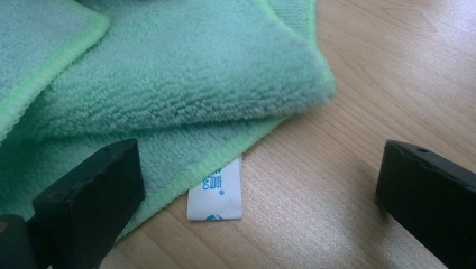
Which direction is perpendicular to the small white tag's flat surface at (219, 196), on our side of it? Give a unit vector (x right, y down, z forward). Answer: (-0.02, -0.42, -0.91)
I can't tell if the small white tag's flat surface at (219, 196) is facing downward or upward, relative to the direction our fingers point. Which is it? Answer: up
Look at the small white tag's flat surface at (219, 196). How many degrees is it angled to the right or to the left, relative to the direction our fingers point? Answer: 2 degrees left
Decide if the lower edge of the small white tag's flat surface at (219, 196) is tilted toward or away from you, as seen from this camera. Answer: toward
